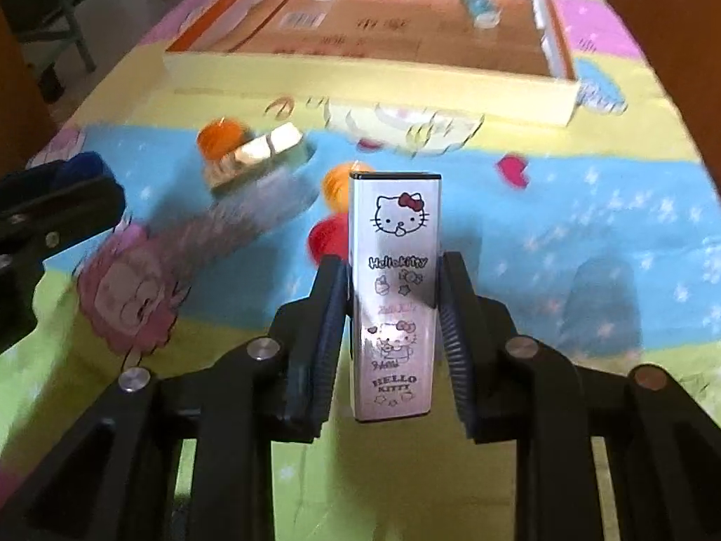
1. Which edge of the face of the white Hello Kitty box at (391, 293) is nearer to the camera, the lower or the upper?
the upper edge
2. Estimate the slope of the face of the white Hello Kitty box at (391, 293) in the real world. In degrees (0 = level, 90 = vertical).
38°
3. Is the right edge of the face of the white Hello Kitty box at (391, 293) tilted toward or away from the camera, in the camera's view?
away from the camera
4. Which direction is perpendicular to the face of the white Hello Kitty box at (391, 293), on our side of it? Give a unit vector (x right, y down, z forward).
x=0.08, y=0.13, z=-0.99
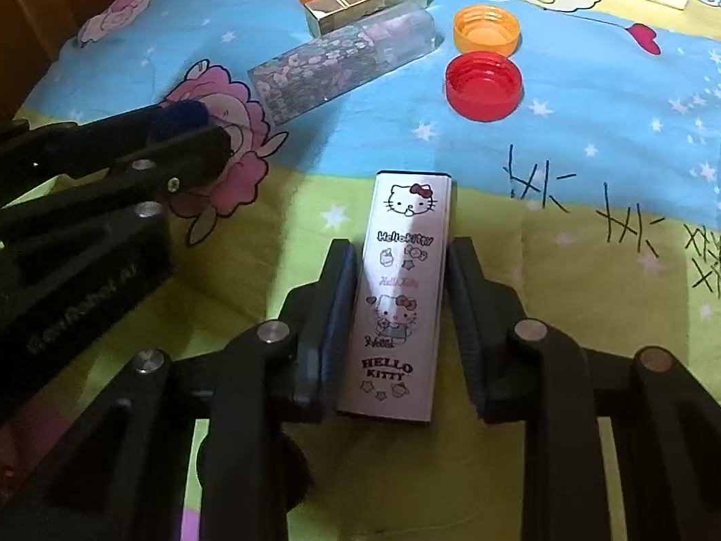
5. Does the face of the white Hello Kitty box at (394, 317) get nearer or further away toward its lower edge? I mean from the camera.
nearer
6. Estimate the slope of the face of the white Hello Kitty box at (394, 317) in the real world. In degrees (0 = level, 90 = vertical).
3°
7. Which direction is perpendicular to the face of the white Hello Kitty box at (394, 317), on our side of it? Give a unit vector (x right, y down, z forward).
x=-0.11, y=-0.29, z=-0.95
